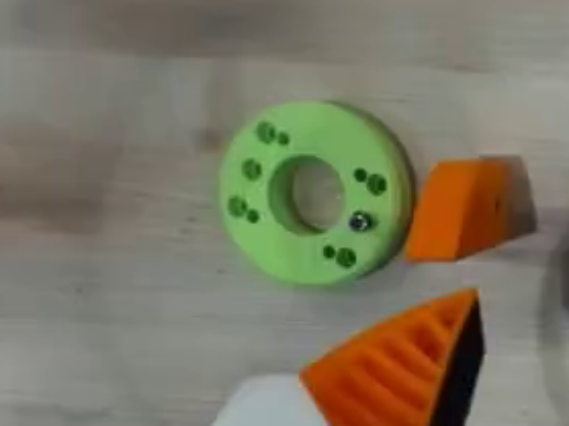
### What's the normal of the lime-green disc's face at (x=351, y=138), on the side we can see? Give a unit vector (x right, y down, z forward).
[-0.47, 0.06, -0.88]

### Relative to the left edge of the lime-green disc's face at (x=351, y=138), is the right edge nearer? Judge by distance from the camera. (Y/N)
Y

